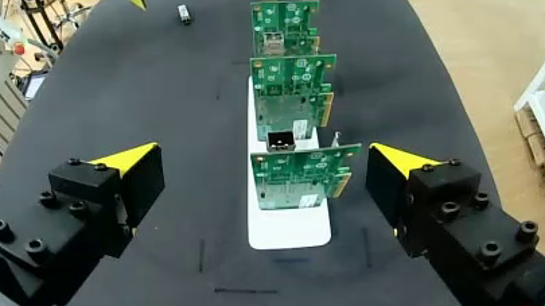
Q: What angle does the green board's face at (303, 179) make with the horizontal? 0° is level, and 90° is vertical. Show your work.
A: Normal (right, down, forward): (0.01, 0.89, -0.45)
Up: (-0.04, -0.45, -0.89)
Result: 90°
